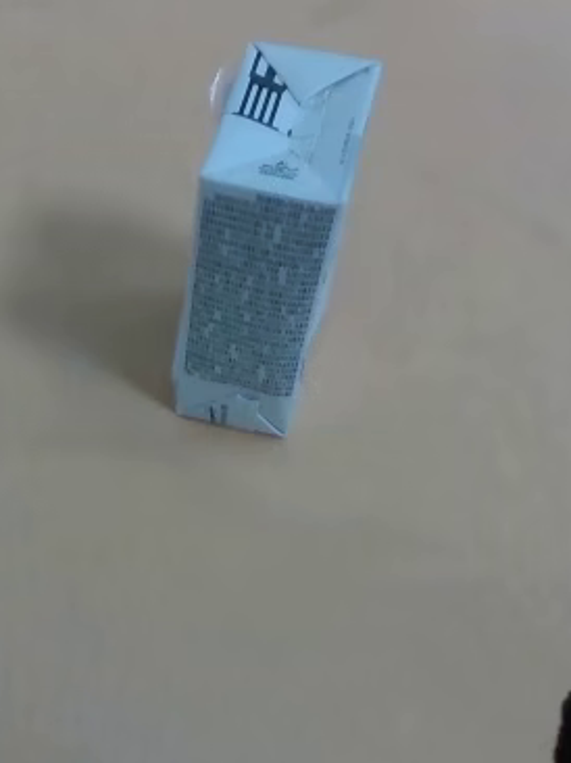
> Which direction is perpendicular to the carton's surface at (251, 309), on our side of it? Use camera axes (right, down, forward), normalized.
[-0.20, 0.73, -0.65]
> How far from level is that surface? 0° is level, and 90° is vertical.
88°
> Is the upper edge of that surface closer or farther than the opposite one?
Closer
